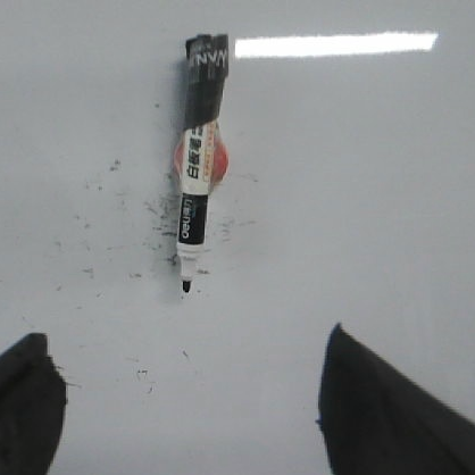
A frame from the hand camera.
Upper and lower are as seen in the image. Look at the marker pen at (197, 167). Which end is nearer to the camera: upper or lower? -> Upper.
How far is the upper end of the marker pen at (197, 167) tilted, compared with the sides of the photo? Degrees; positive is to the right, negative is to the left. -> 6
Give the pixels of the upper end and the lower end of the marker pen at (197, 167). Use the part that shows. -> (212, 33) and (184, 291)
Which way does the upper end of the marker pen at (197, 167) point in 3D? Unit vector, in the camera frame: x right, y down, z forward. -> (0.13, -0.91, -0.40)
